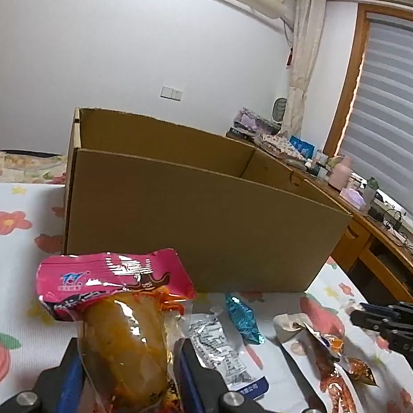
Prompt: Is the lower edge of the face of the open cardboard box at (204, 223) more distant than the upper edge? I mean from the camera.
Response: Yes

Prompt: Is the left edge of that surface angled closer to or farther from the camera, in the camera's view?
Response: Closer to the camera

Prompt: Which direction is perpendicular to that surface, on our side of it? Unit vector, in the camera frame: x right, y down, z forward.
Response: (0.38, 0.51, -0.77)

